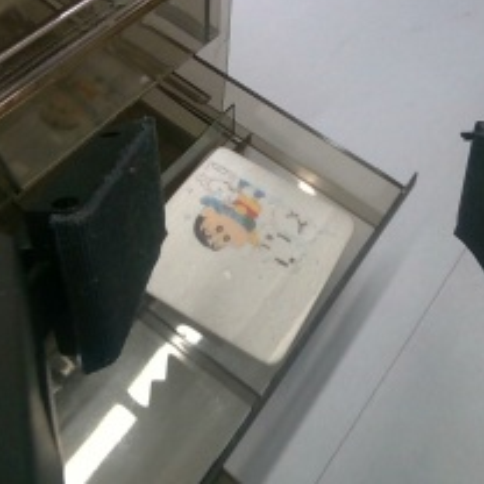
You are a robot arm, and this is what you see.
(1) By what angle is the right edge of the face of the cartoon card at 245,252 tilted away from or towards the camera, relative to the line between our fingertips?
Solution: 7° away from the camera
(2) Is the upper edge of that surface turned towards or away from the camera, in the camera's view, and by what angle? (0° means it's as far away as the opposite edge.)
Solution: 24° away from the camera
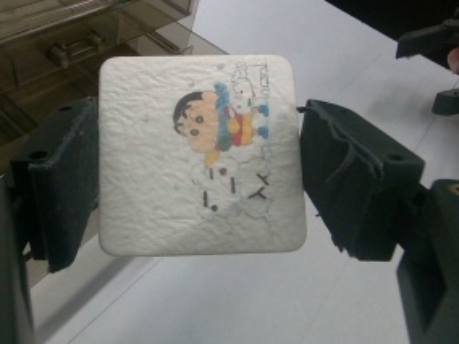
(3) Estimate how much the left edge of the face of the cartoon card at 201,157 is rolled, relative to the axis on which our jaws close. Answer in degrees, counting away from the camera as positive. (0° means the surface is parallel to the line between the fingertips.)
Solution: -1
